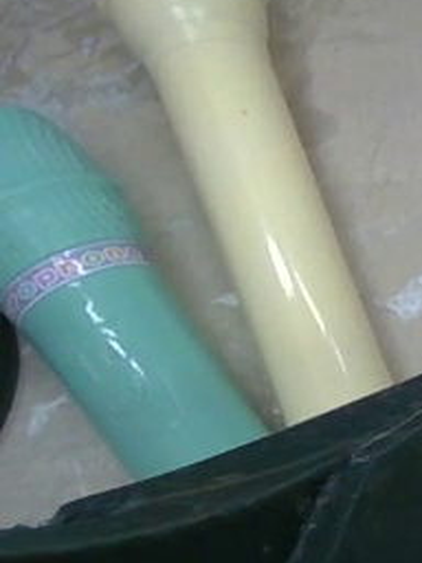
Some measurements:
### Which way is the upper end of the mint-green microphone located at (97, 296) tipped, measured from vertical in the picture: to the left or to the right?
to the left

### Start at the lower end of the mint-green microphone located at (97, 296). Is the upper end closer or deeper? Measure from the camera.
deeper

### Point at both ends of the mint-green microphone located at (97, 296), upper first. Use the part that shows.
(5, 107) and (182, 473)

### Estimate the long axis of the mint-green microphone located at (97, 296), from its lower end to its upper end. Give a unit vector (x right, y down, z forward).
x=-0.36, y=-0.85, z=0.39

